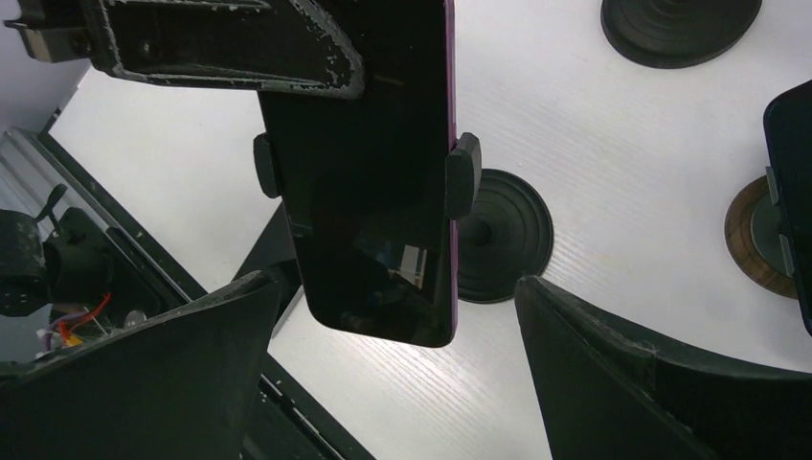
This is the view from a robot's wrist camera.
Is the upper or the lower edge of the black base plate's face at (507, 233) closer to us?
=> the lower edge
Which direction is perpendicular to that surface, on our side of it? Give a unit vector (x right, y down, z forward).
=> (-0.27, -0.18, -0.95)
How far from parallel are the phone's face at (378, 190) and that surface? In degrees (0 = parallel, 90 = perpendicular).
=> 38°
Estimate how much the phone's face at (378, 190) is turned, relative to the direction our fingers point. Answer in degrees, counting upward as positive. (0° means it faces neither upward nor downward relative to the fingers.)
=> 21
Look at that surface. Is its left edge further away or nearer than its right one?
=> further away
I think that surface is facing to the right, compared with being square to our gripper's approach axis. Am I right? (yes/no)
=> no
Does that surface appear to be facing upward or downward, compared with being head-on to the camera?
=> downward
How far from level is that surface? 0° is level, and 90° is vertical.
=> 38°
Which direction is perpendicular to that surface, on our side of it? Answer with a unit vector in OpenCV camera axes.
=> (-0.29, 0.47, -0.84)
